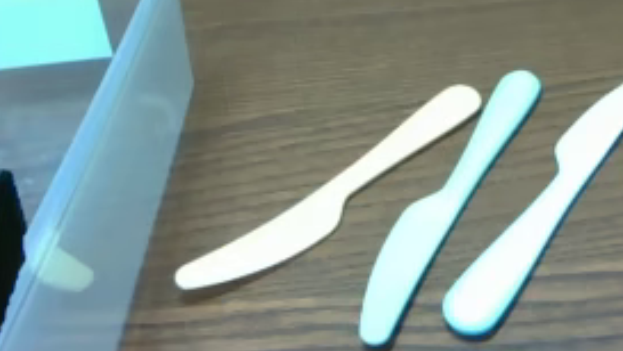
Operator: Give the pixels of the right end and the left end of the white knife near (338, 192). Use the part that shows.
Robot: (474, 89) and (188, 304)
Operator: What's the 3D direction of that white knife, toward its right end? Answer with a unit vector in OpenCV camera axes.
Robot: [0.77, -0.52, 0.37]
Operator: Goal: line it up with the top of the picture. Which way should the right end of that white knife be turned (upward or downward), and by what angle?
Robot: Turn it downward by 37 deg
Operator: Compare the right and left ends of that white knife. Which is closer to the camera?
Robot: The left end
